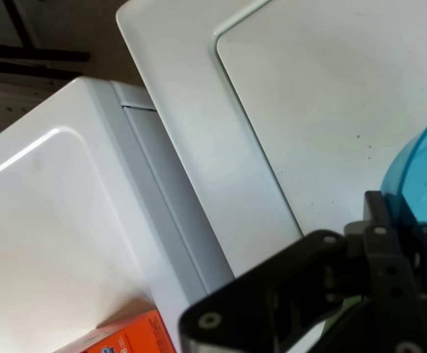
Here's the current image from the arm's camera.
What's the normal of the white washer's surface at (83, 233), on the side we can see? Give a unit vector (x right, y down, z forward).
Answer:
[-0.53, 0.07, -0.84]
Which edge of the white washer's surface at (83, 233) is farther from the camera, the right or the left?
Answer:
The left edge.
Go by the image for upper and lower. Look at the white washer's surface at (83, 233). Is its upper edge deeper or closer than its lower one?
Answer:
Closer.
